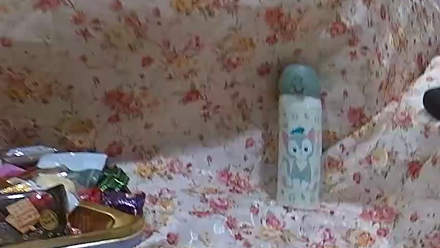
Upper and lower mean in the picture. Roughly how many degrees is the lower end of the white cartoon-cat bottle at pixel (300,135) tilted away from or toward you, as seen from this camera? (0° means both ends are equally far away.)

0°

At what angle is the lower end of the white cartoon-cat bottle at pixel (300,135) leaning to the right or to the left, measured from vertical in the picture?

2° left

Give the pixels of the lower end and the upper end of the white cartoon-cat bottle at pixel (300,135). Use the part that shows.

(294,208) and (300,63)

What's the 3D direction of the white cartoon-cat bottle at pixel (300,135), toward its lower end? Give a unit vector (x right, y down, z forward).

x=-0.06, y=1.00, z=-0.01

